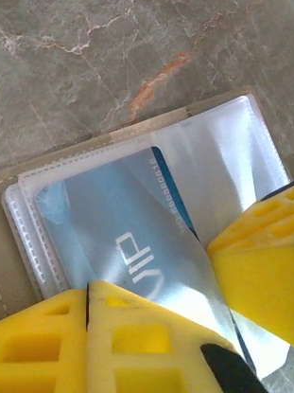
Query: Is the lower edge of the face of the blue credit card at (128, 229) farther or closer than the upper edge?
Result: Closer
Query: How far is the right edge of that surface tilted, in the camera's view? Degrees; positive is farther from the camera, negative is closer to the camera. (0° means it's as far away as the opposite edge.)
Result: 37
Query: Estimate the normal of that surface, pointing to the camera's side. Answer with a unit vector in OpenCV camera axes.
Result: [0.64, -0.25, -0.73]
